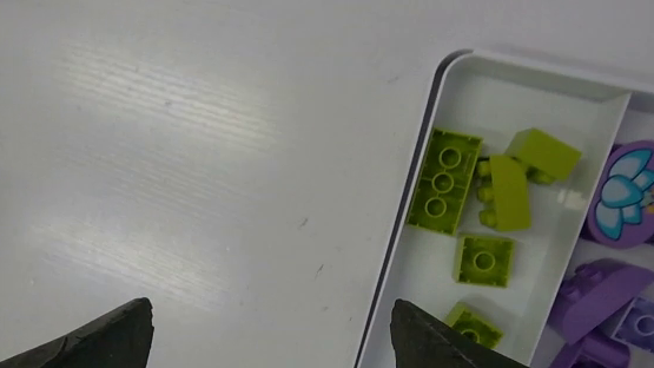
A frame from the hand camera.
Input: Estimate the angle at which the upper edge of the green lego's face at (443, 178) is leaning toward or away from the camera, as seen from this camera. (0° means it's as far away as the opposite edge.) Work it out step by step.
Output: Normal (right, down, forward): (-0.11, -0.04, -0.99)
Result: Away by 3 degrees.
